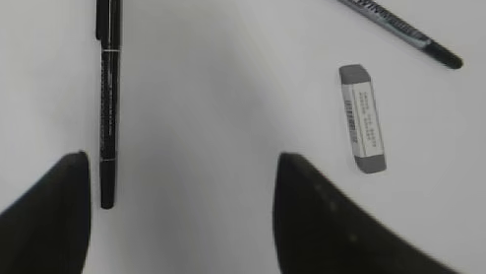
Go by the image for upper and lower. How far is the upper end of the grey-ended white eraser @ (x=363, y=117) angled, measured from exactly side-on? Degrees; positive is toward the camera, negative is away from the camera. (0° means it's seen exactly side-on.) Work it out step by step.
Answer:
Ends: upper (x=352, y=65); lower (x=374, y=173)
Axis, lower to upper (right, down, forward): (-0.17, -0.98, -0.14)
Result: 8
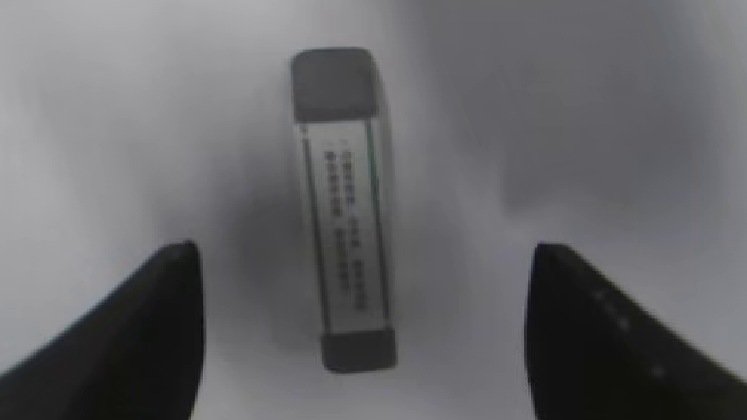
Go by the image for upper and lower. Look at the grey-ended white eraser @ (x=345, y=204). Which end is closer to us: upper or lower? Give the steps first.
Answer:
Ends: upper (x=330, y=48); lower (x=361, y=371)
Axis, lower to upper (right, down, forward): (-0.08, -0.90, -0.43)
Result: The upper end
